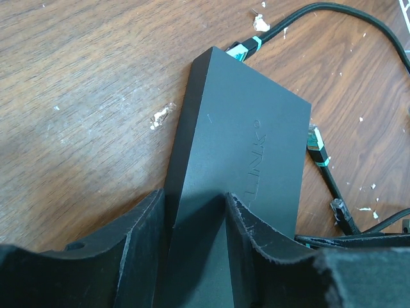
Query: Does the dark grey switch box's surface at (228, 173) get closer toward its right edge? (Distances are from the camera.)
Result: No.
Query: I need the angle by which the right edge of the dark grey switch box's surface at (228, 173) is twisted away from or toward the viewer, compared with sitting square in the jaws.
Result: Away by 33°.
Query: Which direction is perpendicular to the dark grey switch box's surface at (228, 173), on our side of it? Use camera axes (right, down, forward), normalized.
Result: [0.54, -0.05, -0.84]
